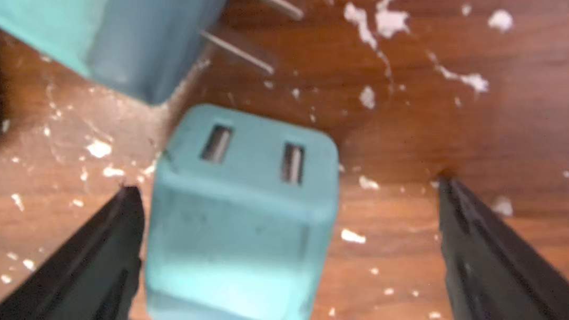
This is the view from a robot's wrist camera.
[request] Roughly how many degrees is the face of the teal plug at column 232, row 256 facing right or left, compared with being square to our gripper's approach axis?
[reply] 6 deg left
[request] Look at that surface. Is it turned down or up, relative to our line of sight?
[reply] down
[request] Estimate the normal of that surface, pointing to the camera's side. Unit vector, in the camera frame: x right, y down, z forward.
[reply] x=-0.07, y=0.56, z=-0.83
